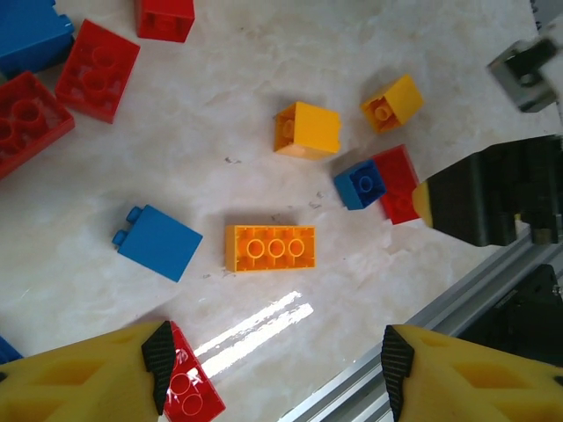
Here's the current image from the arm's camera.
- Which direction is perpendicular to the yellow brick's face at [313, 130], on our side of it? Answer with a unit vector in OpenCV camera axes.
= (0.47, -0.04, -0.88)
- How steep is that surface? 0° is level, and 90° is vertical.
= 1°
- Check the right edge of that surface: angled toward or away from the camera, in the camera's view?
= Away
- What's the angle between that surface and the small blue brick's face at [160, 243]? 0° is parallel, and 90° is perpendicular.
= 1°
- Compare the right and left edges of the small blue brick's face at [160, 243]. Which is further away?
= Right
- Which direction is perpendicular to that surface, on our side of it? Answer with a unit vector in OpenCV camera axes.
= (0.47, -0.05, -0.88)
